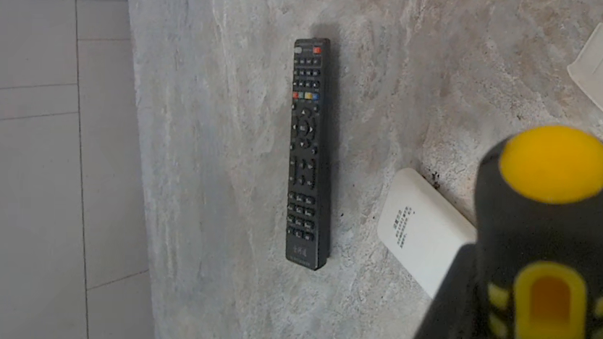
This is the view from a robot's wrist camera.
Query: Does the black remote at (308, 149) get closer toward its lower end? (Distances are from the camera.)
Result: No.
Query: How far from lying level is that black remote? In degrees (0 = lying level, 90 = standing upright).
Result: 0°.
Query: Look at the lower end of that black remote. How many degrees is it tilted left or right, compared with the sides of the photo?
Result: Left by 1°.
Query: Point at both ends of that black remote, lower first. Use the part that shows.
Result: (306, 272) and (310, 37)
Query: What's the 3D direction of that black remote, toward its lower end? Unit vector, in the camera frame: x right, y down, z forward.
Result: (0.05, 0.98, 0.17)
